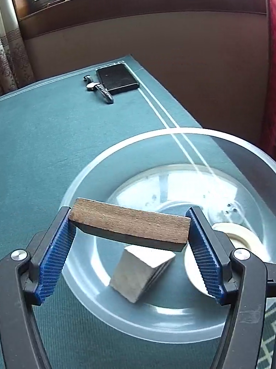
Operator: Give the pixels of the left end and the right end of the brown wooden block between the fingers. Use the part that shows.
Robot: (x=70, y=211) and (x=187, y=236)
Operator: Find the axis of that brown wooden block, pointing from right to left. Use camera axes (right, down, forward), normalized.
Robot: [-0.97, -0.17, 0.18]
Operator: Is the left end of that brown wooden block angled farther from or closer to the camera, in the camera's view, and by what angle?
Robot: Farther by 12°
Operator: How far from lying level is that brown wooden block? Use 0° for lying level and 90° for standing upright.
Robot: 6°
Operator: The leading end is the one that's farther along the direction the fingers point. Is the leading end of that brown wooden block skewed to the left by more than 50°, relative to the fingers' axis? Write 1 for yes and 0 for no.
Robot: 1
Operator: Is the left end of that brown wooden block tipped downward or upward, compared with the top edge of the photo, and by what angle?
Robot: Up by 12°
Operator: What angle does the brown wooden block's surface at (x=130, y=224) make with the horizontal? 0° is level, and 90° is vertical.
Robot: 9°
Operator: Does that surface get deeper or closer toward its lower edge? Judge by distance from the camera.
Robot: Closer
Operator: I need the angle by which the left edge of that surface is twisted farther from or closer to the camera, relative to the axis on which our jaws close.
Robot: Farther by 5°
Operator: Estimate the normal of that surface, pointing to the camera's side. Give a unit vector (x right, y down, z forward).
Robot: [-0.07, -0.54, -0.84]
